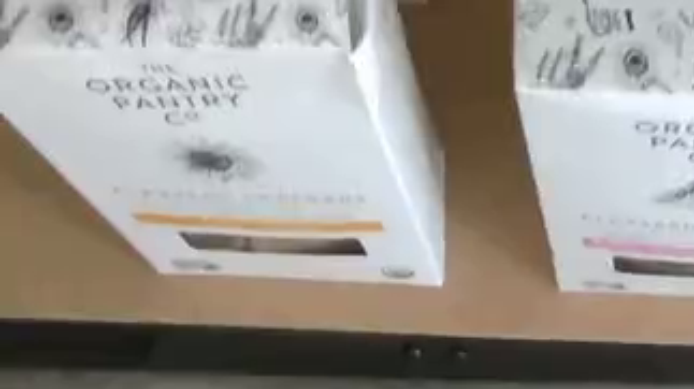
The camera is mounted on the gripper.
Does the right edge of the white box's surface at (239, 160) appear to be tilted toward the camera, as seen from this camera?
yep
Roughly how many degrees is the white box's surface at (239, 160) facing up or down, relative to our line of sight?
64 deg down
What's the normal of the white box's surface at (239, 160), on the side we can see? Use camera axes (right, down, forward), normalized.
(-0.08, 0.90, -0.43)
